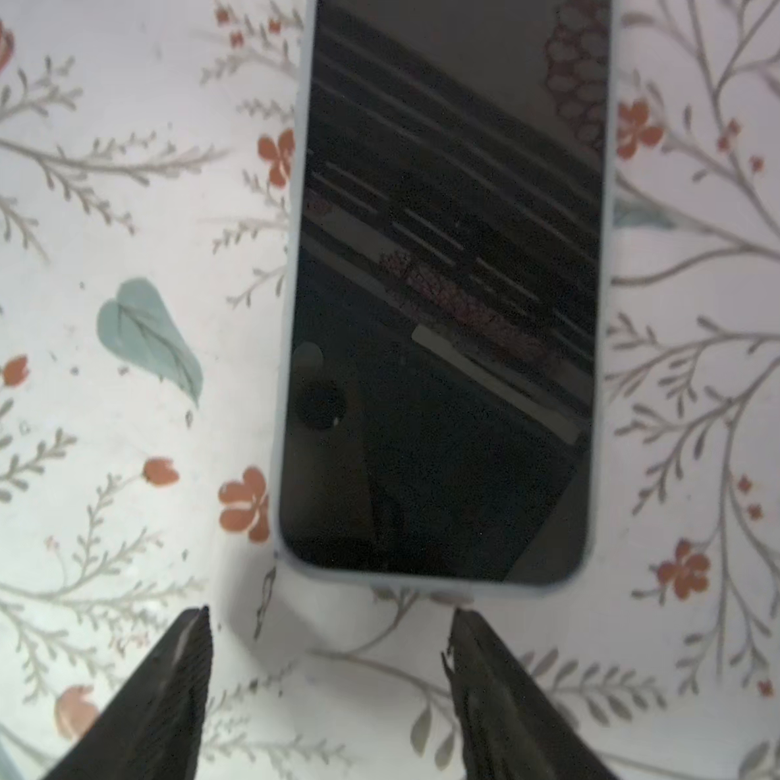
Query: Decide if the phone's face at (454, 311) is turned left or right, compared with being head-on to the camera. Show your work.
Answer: Normal (right, down, forward): [0.19, -0.02, -0.98]
Result: right
